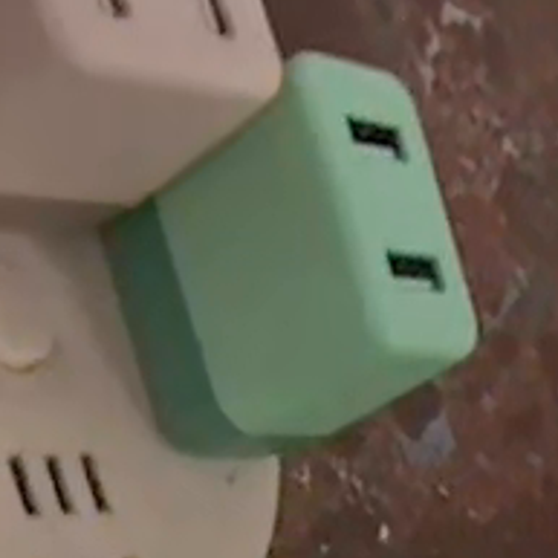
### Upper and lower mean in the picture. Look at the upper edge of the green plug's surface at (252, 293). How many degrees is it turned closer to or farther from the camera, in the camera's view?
Closer by 2°.

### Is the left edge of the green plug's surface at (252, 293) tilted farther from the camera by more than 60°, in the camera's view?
No.

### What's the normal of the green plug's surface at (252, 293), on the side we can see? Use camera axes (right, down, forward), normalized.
(-0.63, 0.02, -0.78)

